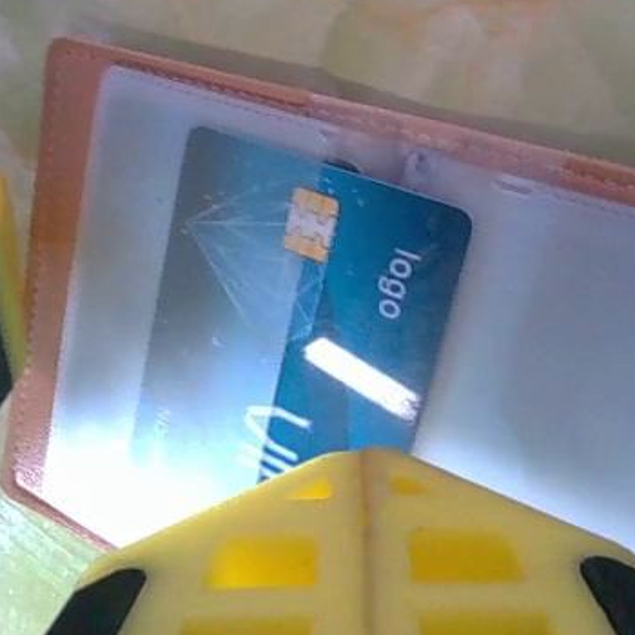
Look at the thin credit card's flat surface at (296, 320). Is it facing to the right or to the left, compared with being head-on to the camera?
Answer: to the left
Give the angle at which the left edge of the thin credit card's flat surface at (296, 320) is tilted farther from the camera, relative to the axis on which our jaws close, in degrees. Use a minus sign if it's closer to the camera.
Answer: 24
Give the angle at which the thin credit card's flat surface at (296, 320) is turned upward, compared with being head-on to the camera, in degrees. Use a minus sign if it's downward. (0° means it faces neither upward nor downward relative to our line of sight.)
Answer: -15
